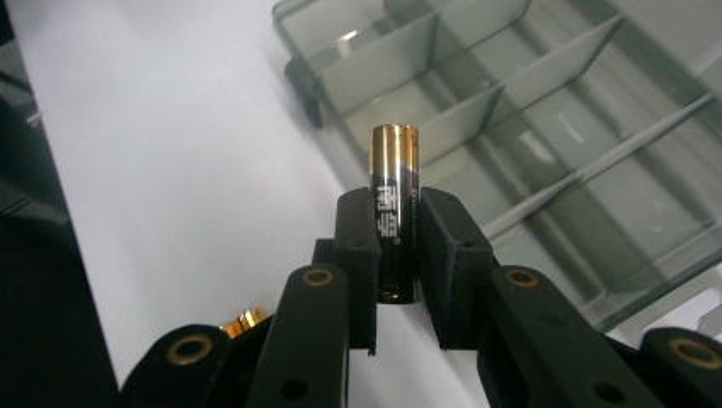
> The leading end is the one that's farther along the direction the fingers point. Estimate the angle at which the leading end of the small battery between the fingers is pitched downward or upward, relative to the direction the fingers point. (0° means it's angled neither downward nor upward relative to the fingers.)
65 degrees up
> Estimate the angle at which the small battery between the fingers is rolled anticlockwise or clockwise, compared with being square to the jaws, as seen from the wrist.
0 degrees
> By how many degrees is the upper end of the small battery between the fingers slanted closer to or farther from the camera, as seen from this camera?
6 degrees farther
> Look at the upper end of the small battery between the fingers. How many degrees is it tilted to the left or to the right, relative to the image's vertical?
1 degree left
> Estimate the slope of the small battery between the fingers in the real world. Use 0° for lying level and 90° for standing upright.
10 degrees
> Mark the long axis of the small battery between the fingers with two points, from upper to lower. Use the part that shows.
column 396, row 124 and column 398, row 303
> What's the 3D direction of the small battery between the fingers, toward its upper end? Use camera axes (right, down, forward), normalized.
(0.00, -0.99, 0.13)
